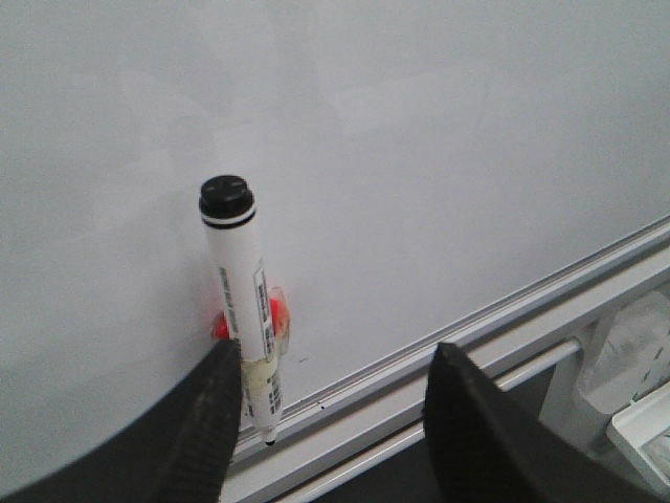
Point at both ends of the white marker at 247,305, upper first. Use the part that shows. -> 220,176 and 274,443
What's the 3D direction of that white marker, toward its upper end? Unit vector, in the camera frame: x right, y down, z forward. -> (-0.04, -0.76, -0.65)
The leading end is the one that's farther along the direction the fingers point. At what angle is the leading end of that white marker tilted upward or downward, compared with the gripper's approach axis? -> Downward by 73 deg.
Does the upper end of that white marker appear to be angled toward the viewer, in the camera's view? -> Yep.
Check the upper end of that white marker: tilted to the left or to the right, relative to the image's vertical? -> To the left.
